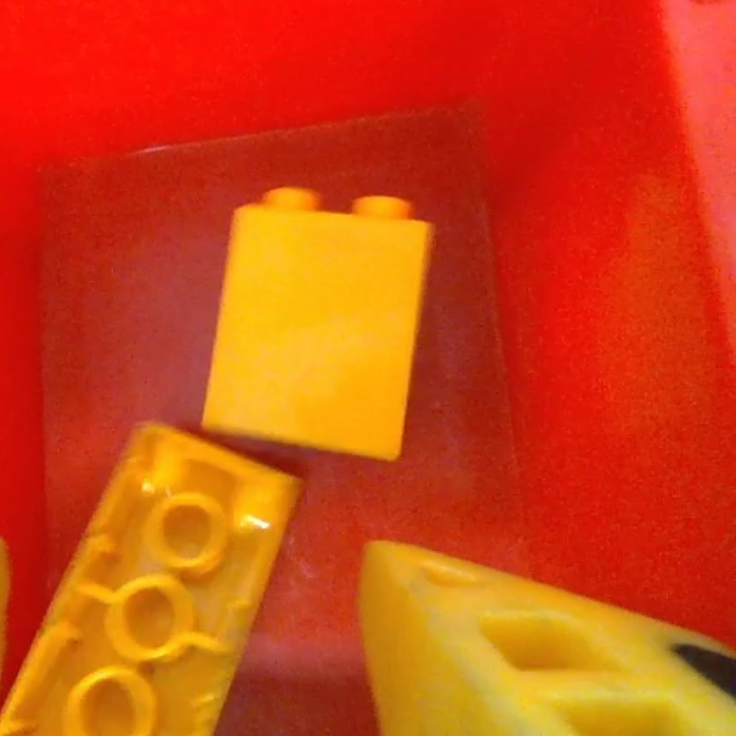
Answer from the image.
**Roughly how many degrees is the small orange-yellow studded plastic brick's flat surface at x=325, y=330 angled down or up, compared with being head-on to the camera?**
Up by 7°

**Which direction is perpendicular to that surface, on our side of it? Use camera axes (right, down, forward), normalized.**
[-0.03, -0.06, -1.00]

